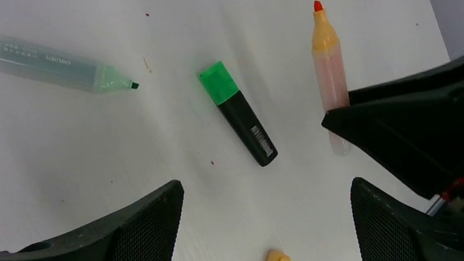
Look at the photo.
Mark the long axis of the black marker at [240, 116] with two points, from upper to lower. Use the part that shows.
[208, 67] and [270, 162]
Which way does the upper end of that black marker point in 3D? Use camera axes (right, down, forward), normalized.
x=-0.55, y=-0.82, z=-0.17
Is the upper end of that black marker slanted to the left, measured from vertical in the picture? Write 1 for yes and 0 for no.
1
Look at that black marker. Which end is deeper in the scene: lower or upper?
lower
